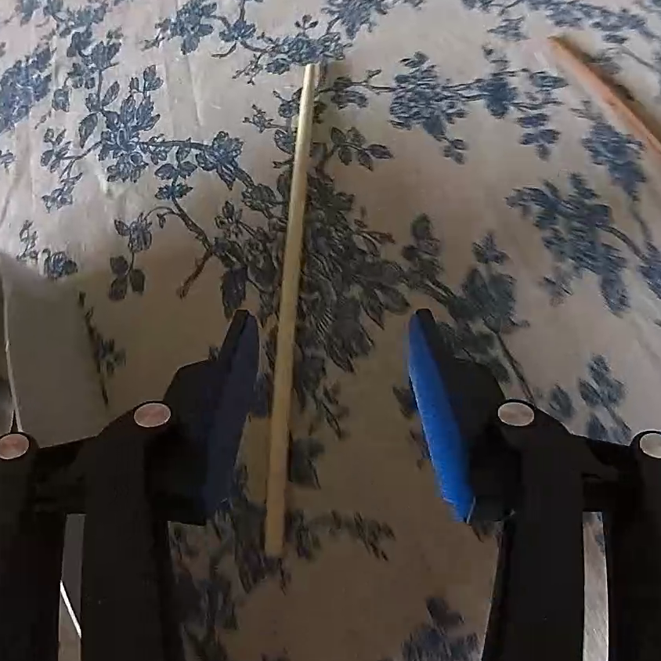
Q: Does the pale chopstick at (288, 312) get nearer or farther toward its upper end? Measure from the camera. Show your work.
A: Ends: upper (311, 64); lower (272, 558)
Axis, lower to upper (right, down, forward): x=0.05, y=-0.98, z=0.21
Result: Farther.
